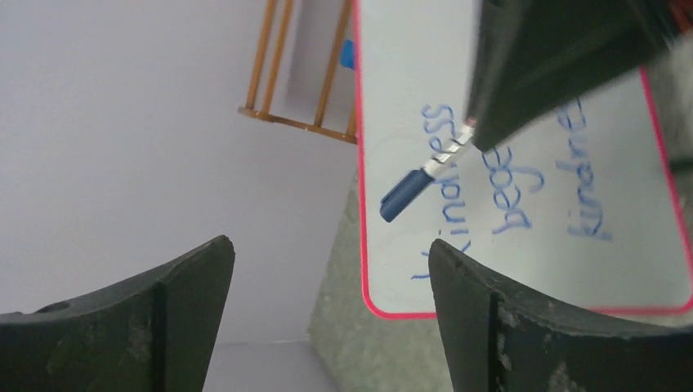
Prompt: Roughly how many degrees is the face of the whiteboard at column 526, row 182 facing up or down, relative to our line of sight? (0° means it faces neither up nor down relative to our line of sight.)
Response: 17 degrees up

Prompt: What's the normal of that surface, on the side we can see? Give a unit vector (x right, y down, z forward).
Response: x=-0.09, y=-0.23, z=-0.97

